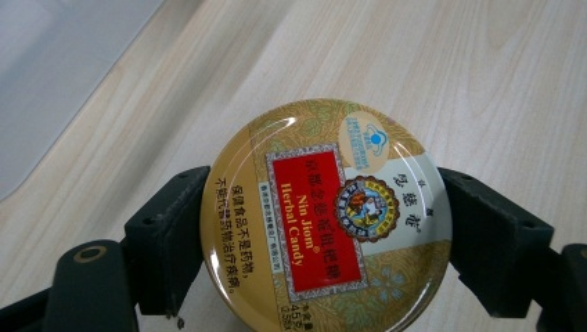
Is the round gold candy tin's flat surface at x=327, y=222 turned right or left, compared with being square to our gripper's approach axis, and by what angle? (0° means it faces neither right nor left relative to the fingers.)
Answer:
Left by 1 degree
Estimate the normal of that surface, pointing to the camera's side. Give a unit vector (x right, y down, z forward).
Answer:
[-0.01, -0.17, -0.99]
